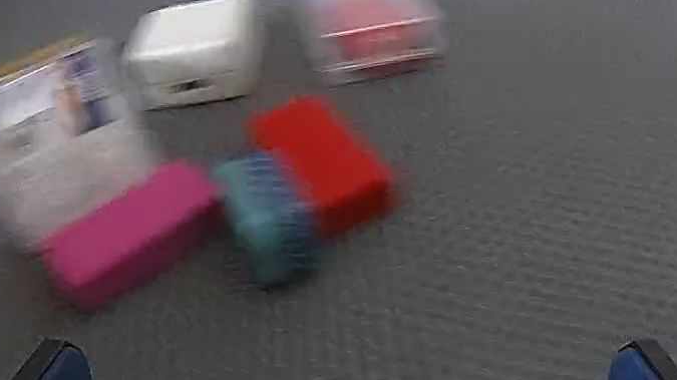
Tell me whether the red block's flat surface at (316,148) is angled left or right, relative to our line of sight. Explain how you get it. Normal (right, down, forward): [-0.10, -0.67, -0.74]
Result: Left.
